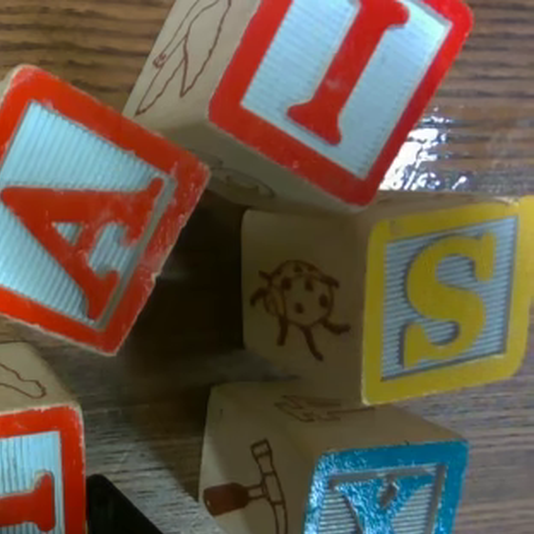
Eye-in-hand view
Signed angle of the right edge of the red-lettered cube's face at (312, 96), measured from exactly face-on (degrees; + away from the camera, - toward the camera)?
38
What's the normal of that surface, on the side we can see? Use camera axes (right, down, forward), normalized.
(0.58, 0.16, -0.80)
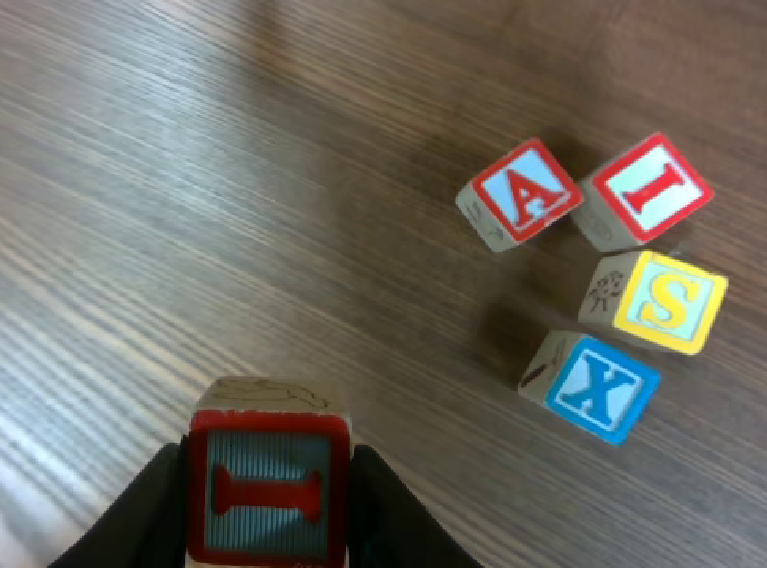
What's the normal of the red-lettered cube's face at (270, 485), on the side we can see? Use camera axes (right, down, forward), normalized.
(0.16, -0.03, -0.99)
